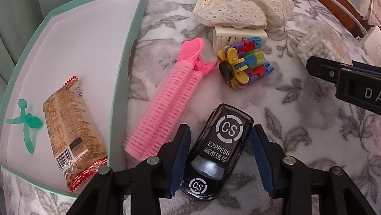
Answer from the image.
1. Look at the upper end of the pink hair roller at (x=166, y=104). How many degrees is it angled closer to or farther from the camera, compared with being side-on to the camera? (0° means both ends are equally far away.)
20 deg farther
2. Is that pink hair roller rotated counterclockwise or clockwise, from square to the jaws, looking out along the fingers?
CW
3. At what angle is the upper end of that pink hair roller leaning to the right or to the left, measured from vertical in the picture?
31 deg right
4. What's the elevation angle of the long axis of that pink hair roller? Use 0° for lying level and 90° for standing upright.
1 deg
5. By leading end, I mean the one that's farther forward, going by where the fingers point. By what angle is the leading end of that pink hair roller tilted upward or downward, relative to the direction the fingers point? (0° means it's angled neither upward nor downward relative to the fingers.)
41 deg up
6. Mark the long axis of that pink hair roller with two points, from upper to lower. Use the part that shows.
(x=207, y=42) and (x=130, y=168)
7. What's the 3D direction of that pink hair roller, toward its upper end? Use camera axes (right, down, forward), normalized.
[0.46, -0.82, 0.34]
